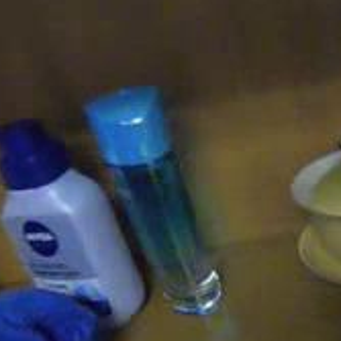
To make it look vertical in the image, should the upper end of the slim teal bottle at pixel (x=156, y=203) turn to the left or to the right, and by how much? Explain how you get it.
Ends: upper (x=115, y=91); lower (x=203, y=314)
Result: turn it 21° right

